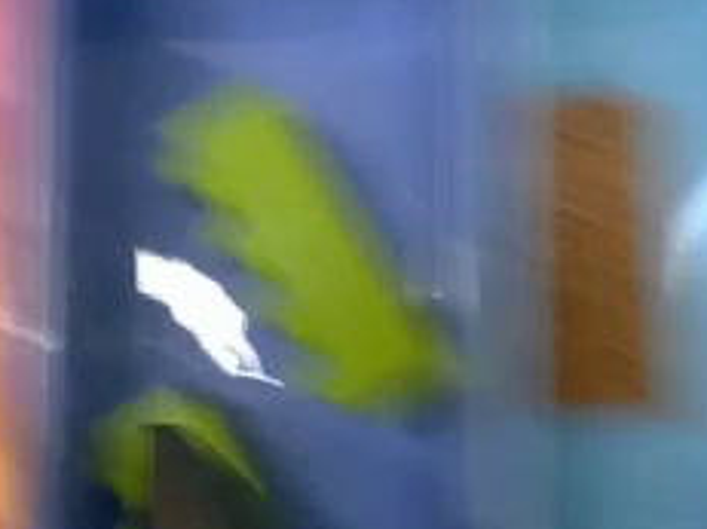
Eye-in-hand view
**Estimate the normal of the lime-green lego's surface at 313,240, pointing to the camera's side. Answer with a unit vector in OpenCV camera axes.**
[0.03, -0.07, -1.00]

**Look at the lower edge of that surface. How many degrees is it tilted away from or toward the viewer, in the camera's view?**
Toward by 5 degrees.

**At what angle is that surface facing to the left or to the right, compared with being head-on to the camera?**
0 degrees.

